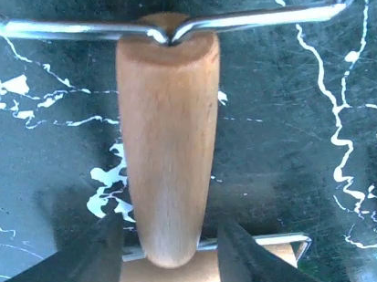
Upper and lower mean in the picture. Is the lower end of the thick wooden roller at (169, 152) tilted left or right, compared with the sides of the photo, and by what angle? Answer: 1 degree right
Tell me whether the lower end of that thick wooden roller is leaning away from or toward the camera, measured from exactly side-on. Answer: away from the camera
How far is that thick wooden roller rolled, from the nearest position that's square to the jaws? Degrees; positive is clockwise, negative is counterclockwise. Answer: 0
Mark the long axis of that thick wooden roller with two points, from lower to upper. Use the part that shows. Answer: (170, 267) and (167, 33)
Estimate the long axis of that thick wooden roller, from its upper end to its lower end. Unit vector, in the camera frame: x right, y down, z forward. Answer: (-0.03, 0.69, 0.72)
